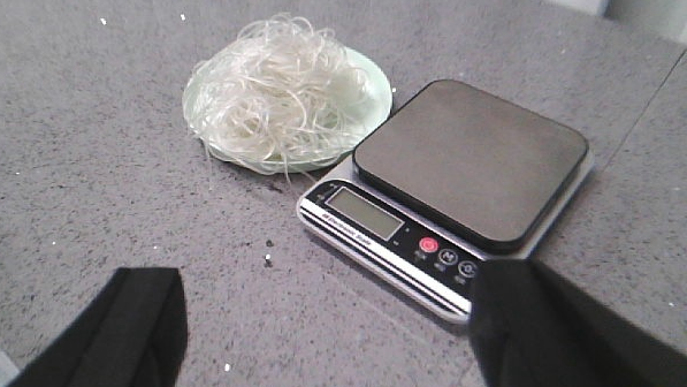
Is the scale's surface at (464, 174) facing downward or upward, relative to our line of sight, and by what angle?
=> Upward by 46°.
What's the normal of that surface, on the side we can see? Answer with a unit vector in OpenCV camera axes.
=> [0.03, -0.68, -0.73]
